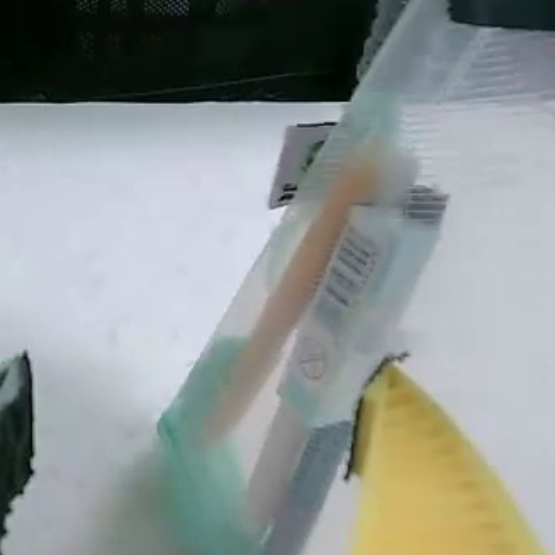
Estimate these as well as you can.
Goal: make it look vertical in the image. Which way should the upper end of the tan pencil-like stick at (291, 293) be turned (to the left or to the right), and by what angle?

Turn it to the left by 28°.

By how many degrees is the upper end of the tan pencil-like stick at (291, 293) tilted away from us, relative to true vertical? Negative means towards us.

4

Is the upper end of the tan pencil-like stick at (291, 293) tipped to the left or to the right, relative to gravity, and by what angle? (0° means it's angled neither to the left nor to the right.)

To the right by 8°.

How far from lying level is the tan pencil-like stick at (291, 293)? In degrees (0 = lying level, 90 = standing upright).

81°.

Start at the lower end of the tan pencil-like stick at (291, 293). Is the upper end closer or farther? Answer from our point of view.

Closer.

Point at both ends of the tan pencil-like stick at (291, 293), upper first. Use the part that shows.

(371, 141) and (214, 442)

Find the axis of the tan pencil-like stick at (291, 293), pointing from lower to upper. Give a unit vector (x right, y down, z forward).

(0.36, -0.72, -0.59)

